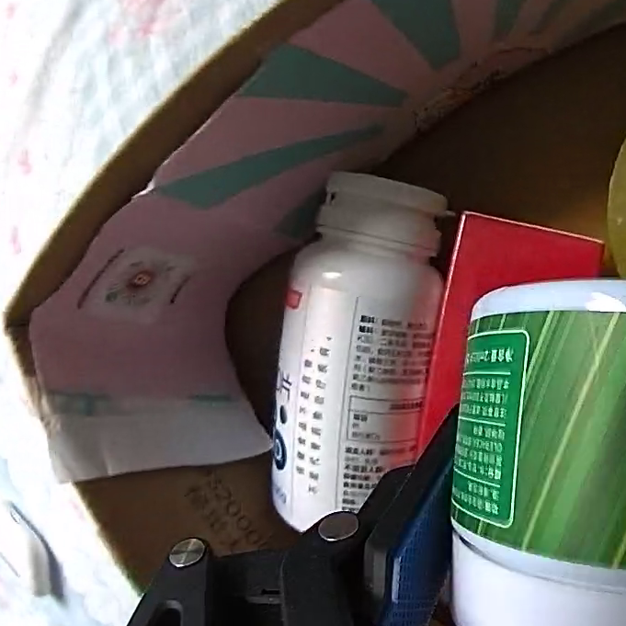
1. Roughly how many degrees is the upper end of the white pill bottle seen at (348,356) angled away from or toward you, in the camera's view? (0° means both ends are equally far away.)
8° toward
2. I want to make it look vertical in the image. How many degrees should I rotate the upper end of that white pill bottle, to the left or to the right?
turn it 11° left
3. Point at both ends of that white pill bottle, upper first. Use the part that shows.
(393,179) and (323,535)
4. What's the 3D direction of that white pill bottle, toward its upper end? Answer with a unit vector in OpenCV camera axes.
(0.23, -0.97, -0.08)
